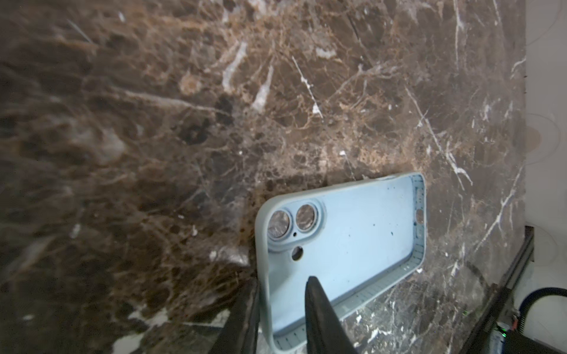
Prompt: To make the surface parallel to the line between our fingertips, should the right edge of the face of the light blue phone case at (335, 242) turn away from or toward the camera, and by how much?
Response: Turn it 29° toward the camera.

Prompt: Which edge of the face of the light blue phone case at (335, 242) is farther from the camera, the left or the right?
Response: Right.

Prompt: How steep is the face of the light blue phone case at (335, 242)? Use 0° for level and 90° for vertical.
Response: 1°.

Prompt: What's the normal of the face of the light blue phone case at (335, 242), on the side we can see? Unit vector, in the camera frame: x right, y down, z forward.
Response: [0.51, 0.05, -0.86]

